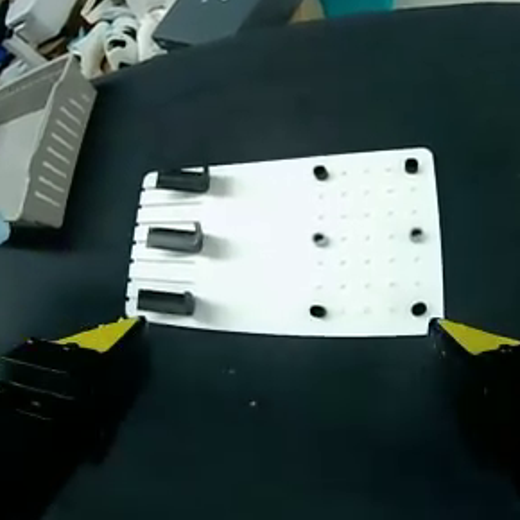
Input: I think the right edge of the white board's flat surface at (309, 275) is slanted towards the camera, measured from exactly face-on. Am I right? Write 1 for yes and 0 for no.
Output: 1
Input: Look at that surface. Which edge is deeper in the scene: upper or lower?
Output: upper
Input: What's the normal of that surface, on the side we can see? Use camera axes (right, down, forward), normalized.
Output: (-0.36, -0.18, -0.92)
